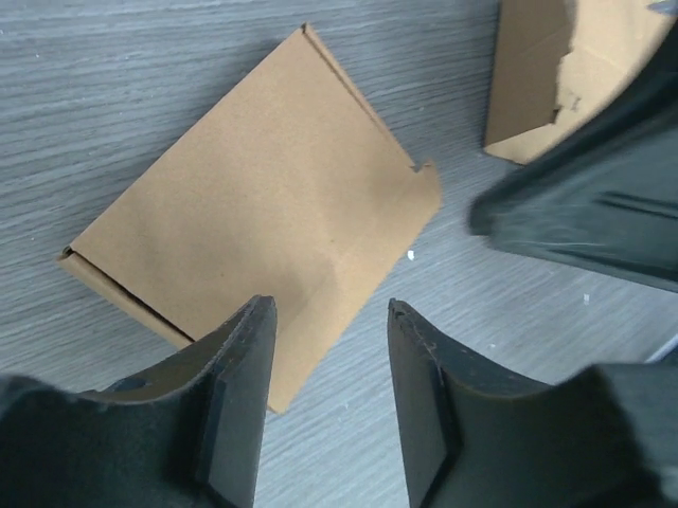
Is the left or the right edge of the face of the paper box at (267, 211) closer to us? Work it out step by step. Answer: Normal (right, down, forward): [0.47, 0.06, -0.88]
Result: the left edge
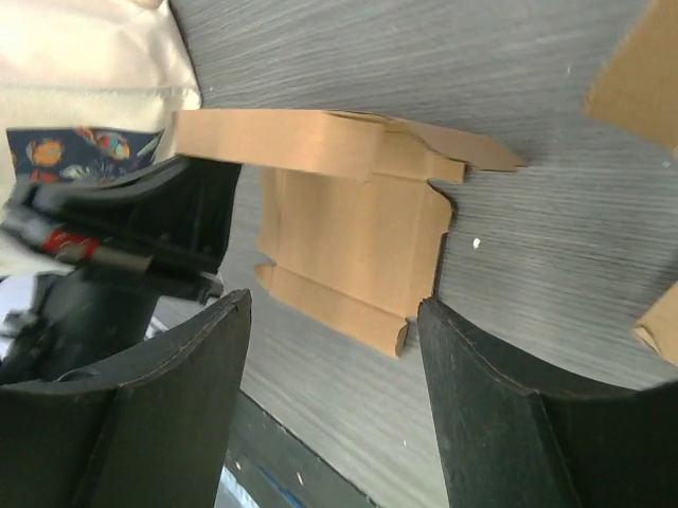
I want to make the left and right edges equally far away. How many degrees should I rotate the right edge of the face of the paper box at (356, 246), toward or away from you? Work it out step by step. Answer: Normal (right, down, forward): [-0.74, 0.07, -0.66]
Result: turn it 46° away from me
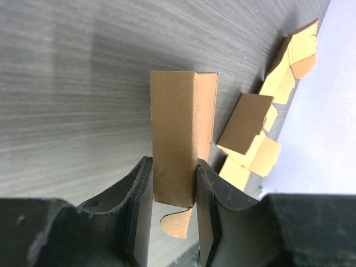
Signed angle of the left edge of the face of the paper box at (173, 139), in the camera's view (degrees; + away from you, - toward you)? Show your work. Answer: Normal (right, down, forward): [-0.19, 0.22, -0.96]
Result: 13
